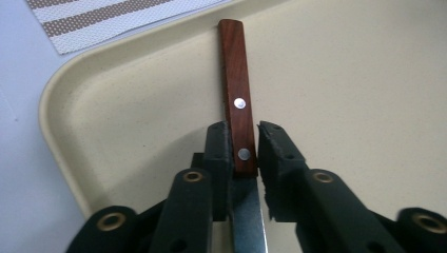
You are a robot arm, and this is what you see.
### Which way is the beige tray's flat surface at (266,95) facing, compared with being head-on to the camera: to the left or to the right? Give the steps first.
Normal (right, down, forward): x=0.20, y=-0.41, z=-0.89
Result: to the right

